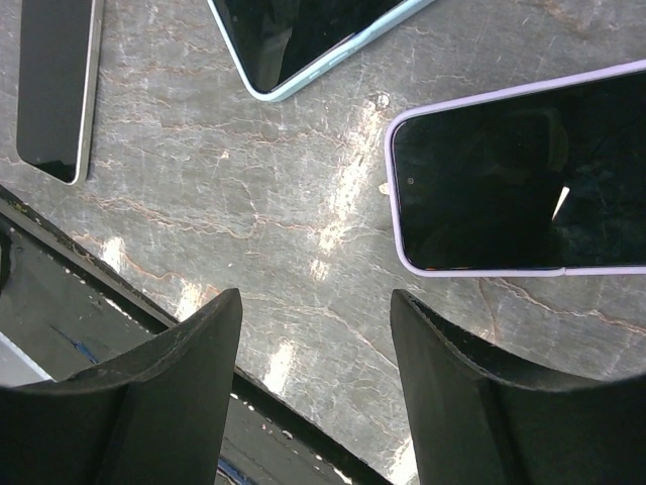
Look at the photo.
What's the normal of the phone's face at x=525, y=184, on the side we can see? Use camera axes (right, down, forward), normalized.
(-0.42, 0.21, -0.88)
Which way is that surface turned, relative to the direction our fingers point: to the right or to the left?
to the left
